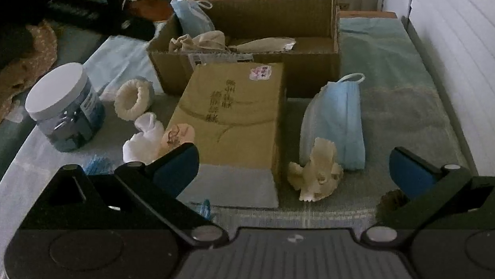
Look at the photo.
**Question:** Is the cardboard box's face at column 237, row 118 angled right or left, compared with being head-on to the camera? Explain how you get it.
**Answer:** Normal (right, down, forward): x=-0.14, y=-0.64, z=-0.75
Result: left

